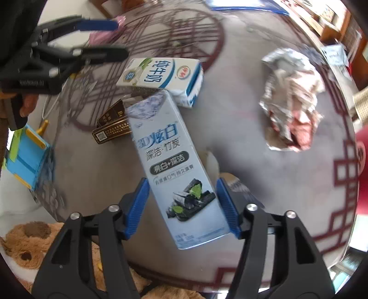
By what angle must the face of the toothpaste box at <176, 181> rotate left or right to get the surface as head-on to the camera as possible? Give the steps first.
Normal (right, down, forward): (-0.17, -0.20, -0.96)
Result: turn it 13 degrees right
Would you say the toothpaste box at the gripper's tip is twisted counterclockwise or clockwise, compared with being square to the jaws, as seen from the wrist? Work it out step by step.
Ends: upper <145, 95>; lower <204, 244>
Axis, lower to upper (right, down, forward): (-0.37, -0.89, 0.25)
Fingers: (-0.01, -0.29, 0.96)
Result: counterclockwise
